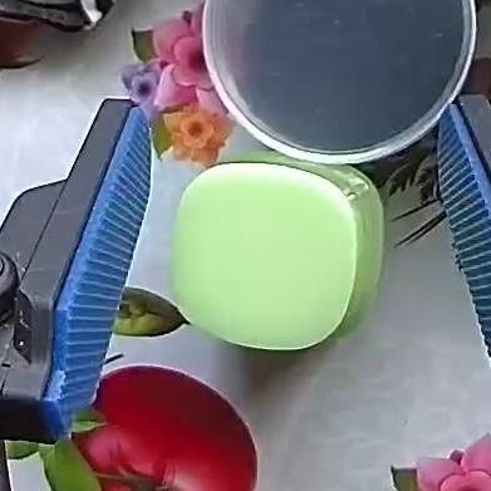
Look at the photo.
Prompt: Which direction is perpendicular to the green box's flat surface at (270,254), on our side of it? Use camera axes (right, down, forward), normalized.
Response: (-0.26, 0.08, -0.96)

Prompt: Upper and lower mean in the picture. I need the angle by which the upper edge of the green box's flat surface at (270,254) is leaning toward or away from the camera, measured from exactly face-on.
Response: Toward by 6°

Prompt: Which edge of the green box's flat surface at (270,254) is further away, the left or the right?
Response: Left

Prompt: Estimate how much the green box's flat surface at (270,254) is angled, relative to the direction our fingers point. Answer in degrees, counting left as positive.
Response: 15

